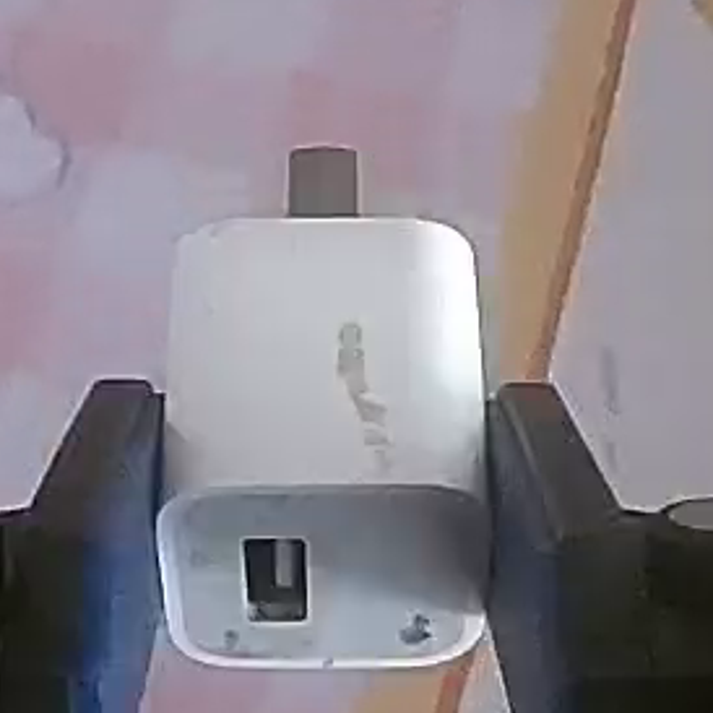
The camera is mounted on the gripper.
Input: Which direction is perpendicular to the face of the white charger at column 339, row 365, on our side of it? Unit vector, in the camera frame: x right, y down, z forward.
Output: [0.01, -0.63, -0.77]
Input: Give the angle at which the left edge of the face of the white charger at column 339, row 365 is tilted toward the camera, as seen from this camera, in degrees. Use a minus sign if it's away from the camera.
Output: 1
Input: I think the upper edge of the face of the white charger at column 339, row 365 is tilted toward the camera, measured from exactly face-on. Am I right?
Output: no
